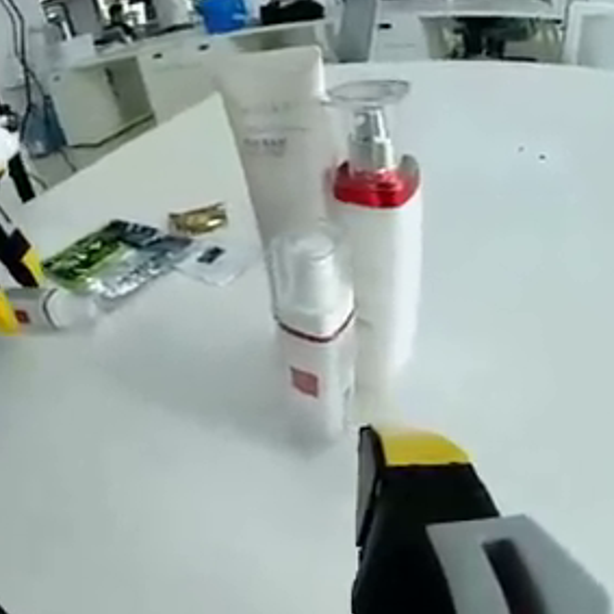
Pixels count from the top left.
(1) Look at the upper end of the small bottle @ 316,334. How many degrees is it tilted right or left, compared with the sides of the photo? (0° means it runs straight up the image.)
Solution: Left by 6°
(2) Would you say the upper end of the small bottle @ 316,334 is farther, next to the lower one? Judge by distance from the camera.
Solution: No
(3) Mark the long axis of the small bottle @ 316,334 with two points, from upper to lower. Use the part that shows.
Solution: 301,230 and 323,438
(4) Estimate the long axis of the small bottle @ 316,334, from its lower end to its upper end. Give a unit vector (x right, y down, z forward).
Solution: [-0.12, -0.84, -0.52]
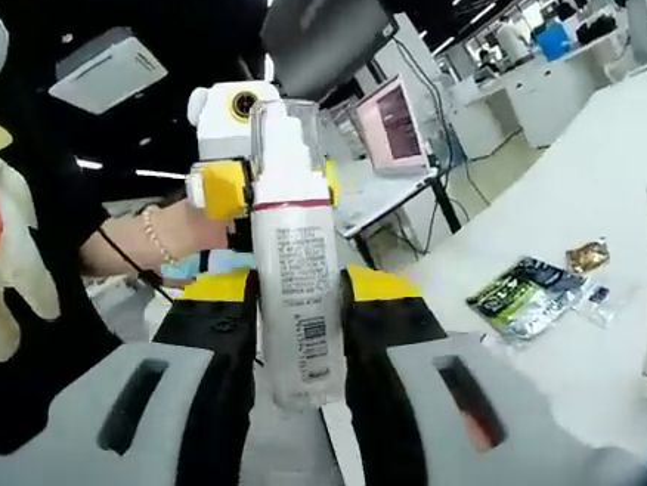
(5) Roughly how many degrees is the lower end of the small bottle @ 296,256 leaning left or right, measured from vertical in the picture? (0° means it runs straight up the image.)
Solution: Right by 5°
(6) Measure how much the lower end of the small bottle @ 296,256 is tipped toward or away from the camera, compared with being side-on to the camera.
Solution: 0°
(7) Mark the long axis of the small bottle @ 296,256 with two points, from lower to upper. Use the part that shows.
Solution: 312,408 and 283,100
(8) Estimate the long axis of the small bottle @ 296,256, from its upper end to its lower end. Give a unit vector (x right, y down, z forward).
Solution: [0.11, 0.99, -0.03]
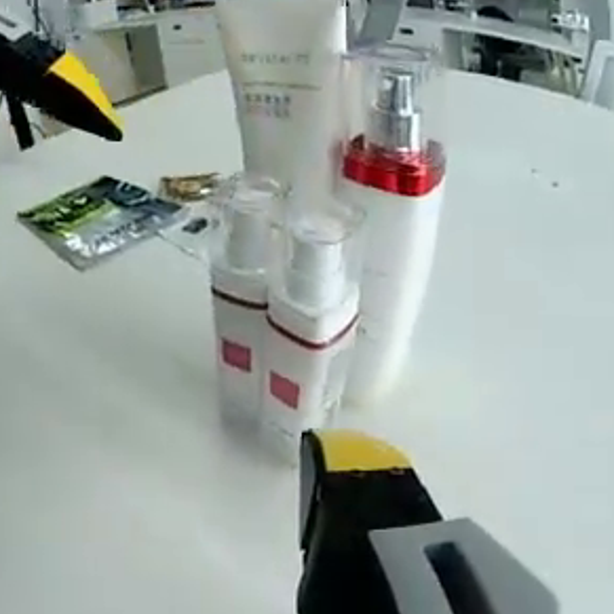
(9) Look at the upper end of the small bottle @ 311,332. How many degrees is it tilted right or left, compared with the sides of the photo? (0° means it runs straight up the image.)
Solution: Right by 8°
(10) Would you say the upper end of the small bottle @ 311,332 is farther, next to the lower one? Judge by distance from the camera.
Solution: No
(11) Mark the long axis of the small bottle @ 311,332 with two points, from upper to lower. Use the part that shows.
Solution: 322,204 and 287,458
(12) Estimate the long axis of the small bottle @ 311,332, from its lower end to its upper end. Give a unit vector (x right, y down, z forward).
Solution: [0.08, -0.82, -0.56]
